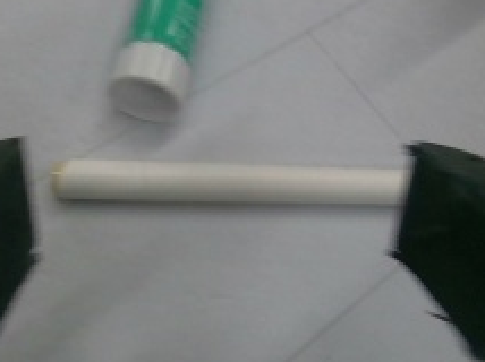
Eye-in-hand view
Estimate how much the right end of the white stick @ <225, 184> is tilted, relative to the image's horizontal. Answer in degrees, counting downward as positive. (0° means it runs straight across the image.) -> 1
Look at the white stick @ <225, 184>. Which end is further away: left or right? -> right
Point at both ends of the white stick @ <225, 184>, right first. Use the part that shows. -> <405, 188> and <53, 180>
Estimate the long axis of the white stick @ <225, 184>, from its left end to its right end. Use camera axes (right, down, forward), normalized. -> x=0.96, y=0.03, z=0.27
